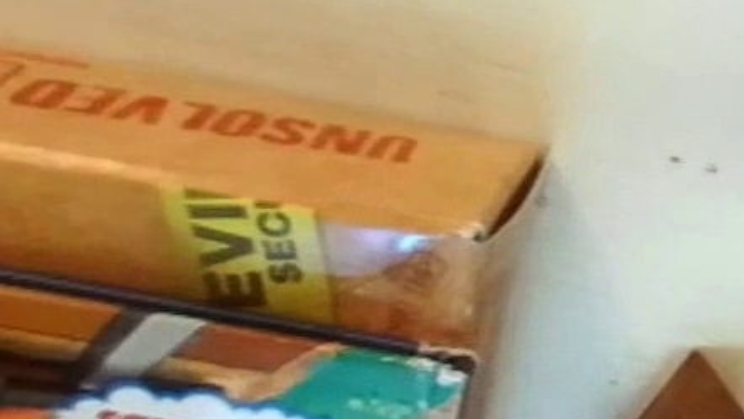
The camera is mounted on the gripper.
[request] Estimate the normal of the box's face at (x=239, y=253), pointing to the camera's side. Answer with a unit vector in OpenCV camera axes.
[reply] [-0.28, 0.44, -0.85]
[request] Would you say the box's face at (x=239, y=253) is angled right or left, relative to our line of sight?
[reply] Left.
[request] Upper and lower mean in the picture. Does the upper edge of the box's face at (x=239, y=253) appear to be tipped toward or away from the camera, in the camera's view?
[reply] Toward.
